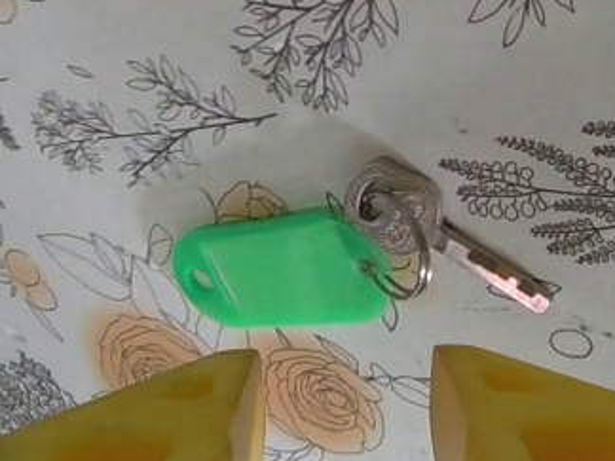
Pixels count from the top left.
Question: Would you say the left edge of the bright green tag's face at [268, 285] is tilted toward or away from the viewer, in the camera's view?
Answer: away

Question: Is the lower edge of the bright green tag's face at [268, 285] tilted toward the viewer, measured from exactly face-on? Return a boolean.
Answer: false

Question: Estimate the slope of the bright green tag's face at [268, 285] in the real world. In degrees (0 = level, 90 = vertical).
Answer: 3 deg

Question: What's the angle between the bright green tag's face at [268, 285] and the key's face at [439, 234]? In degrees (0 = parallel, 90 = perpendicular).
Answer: 10 deg

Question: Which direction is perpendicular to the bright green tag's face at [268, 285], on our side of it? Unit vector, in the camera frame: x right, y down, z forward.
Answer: (-0.49, 0.54, -0.68)

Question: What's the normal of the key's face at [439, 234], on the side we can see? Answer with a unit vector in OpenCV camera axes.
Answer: (-0.40, 0.44, -0.81)

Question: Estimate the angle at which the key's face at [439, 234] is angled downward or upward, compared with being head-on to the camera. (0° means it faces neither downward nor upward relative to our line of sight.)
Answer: 27 deg down

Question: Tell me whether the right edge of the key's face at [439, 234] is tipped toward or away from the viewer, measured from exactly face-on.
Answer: toward

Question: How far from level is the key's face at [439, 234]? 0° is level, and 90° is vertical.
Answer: 7 deg

